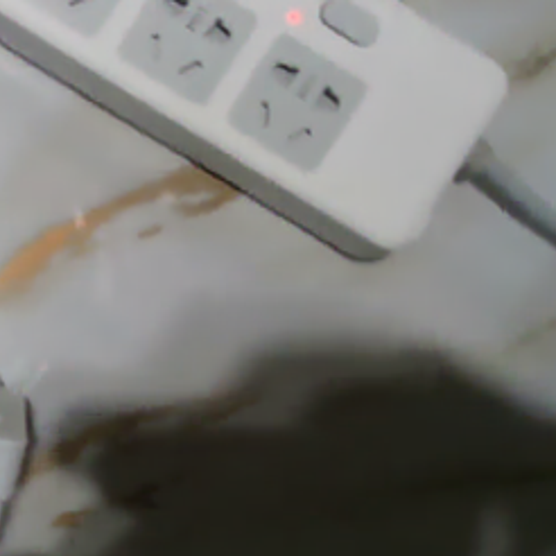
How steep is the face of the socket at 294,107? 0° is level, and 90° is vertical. 2 degrees
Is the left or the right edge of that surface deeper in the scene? Right
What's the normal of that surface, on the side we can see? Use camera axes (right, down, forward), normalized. [0.31, -0.04, -0.95]
